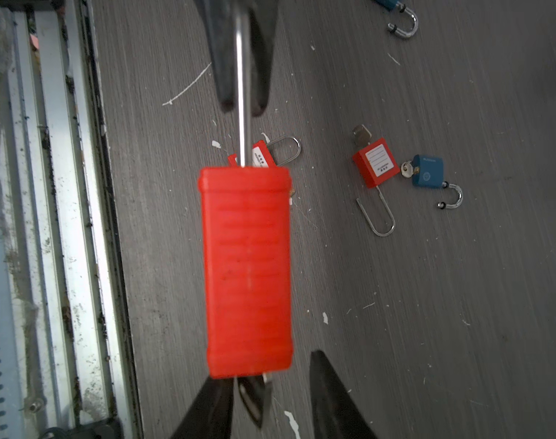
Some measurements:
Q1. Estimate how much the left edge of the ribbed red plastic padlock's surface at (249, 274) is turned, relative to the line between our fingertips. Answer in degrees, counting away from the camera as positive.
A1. -7

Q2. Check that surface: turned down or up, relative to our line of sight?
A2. Down.

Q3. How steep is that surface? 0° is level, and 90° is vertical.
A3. 12 deg.

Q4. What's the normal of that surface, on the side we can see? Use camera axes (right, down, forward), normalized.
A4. [0.14, 0.08, -0.99]

